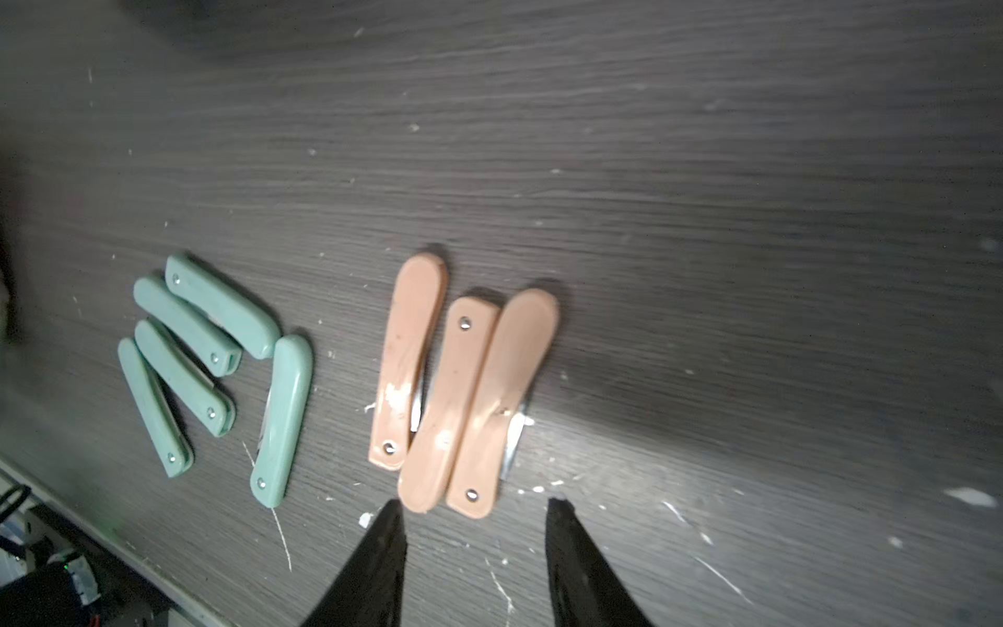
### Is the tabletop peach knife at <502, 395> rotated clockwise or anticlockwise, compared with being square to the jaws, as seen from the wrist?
Clockwise

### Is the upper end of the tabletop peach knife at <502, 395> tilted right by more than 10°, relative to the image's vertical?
Yes

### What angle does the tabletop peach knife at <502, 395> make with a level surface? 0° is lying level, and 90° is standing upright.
0°

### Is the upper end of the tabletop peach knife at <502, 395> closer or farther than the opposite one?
Closer

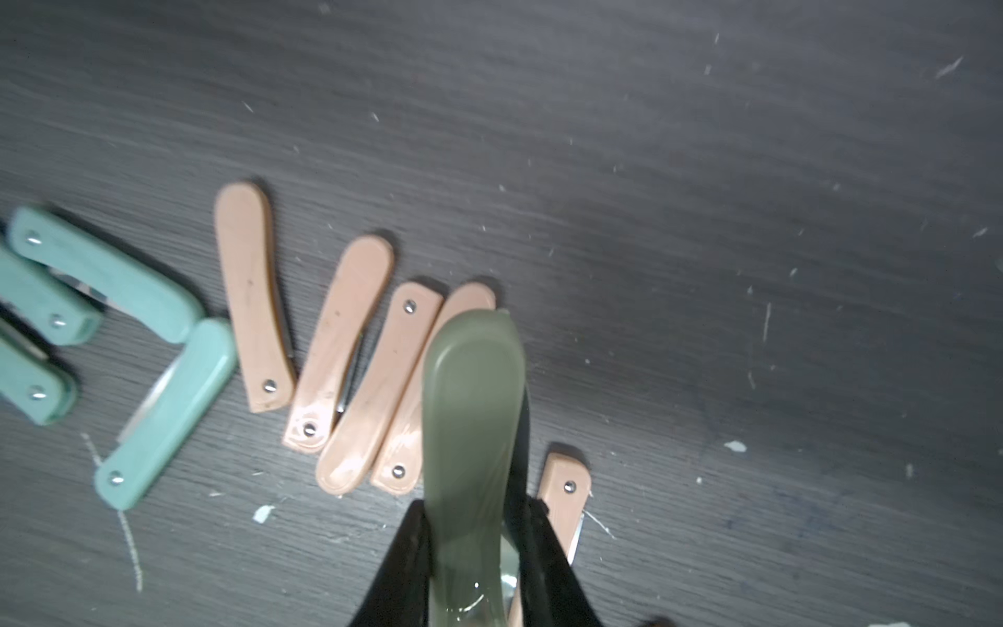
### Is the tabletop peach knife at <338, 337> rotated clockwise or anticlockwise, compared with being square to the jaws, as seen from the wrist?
Clockwise

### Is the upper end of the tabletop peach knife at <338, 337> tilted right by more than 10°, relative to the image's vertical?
Yes

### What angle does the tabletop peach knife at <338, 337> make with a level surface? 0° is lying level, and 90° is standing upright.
2°

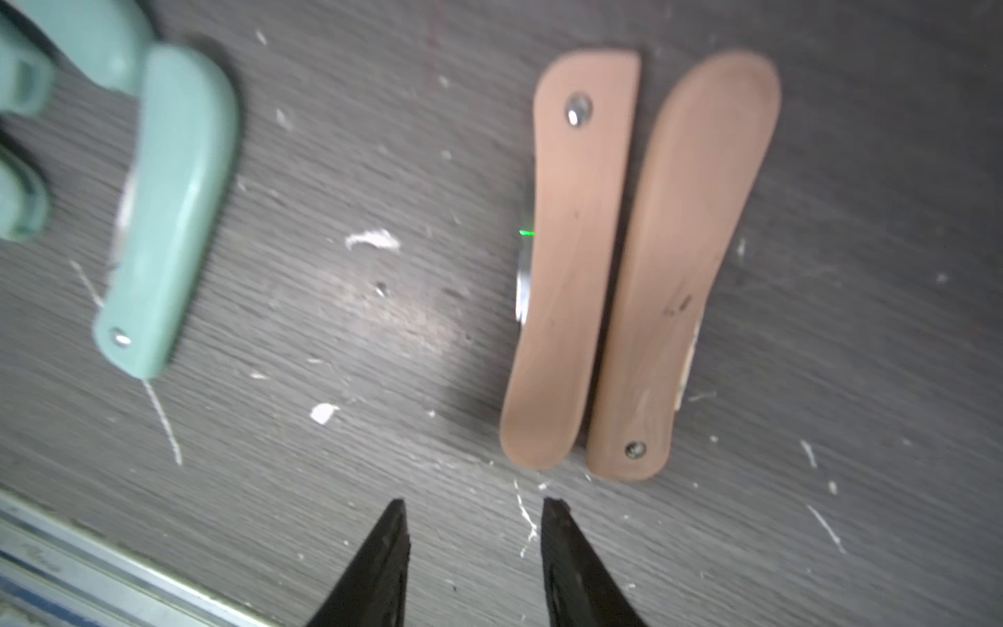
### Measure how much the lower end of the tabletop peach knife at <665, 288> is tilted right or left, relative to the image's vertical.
15° left

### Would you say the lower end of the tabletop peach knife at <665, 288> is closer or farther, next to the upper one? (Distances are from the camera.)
Farther

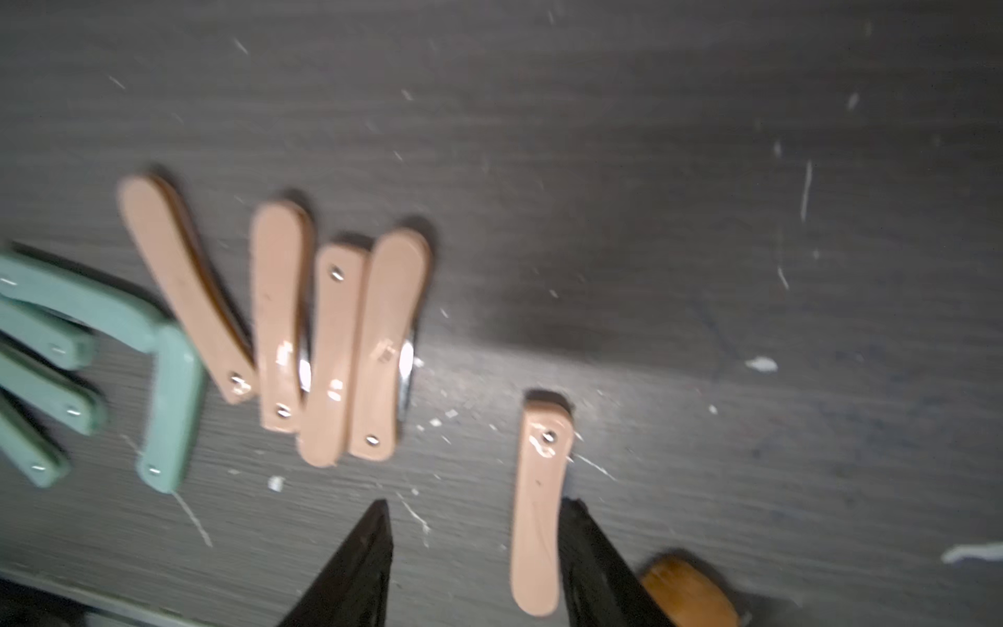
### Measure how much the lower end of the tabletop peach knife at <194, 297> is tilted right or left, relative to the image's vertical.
27° right

